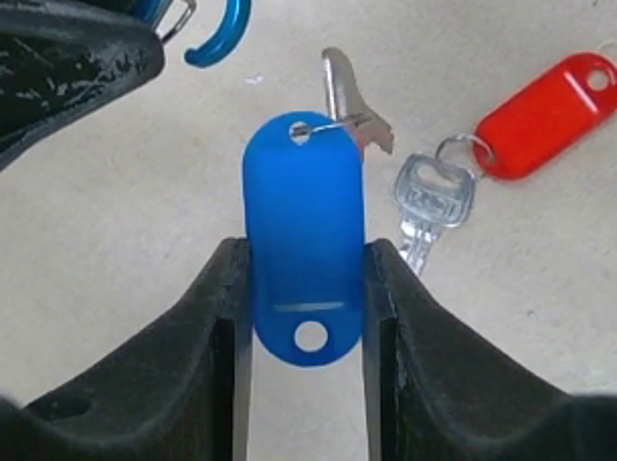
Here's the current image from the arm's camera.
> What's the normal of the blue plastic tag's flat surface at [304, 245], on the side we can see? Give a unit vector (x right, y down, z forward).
x=0.03, y=0.24, z=-0.97
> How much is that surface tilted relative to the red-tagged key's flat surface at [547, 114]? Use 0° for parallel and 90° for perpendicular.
20°
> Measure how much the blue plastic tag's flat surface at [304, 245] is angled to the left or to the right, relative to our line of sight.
right by 1°
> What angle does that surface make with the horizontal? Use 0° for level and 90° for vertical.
18°
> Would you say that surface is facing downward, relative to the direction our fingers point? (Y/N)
N
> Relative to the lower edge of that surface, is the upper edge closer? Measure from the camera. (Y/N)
Y
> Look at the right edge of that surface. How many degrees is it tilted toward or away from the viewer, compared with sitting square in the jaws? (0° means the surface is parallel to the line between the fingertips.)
away by 2°
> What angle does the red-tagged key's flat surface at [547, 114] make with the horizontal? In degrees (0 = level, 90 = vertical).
5°
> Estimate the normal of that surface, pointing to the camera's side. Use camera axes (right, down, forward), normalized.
x=-0.28, y=0.09, z=-0.96
